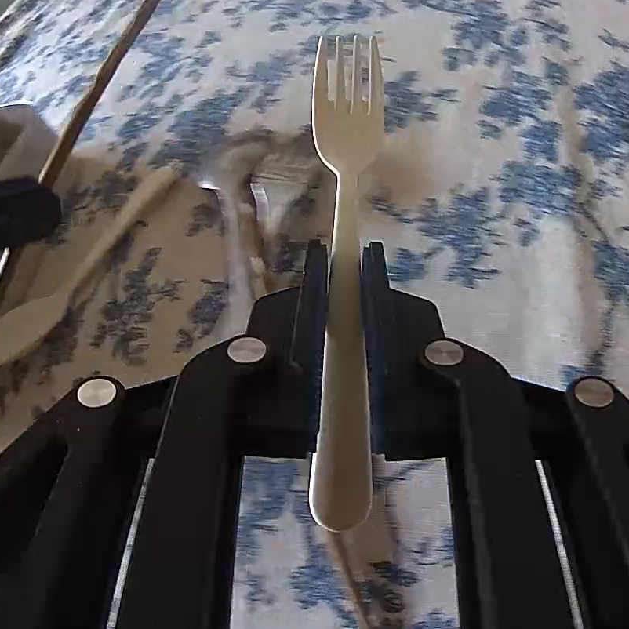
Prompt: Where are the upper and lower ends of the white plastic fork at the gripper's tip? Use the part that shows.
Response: column 346, row 36 and column 344, row 532

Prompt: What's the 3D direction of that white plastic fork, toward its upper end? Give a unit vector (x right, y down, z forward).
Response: (0.04, -0.87, 0.50)

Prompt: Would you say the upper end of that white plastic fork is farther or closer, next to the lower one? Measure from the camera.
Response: farther

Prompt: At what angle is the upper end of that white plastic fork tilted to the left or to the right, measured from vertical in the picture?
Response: 0°

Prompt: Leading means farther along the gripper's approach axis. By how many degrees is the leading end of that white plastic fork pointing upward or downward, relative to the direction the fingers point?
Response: upward by 24°

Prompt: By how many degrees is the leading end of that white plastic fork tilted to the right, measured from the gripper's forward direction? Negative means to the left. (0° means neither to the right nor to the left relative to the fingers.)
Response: 0

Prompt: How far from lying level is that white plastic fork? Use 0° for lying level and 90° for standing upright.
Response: 8°

